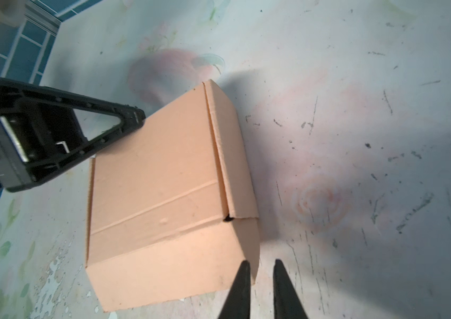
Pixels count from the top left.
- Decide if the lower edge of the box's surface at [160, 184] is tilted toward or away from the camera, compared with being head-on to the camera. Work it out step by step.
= Normal (right, down, forward): x=-0.55, y=-0.26, z=-0.80
Result: Toward
